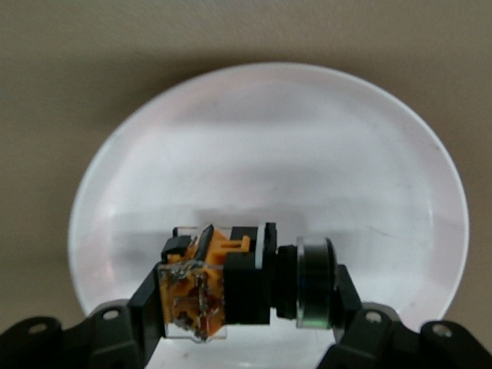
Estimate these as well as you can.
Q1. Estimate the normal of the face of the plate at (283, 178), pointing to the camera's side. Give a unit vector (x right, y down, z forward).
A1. (-0.01, 0.39, -0.92)

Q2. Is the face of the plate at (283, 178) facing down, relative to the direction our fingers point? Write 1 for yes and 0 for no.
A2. 1

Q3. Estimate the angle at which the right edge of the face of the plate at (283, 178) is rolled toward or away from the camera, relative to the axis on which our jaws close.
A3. 3 deg away

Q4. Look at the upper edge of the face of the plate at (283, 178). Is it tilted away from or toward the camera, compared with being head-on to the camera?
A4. toward

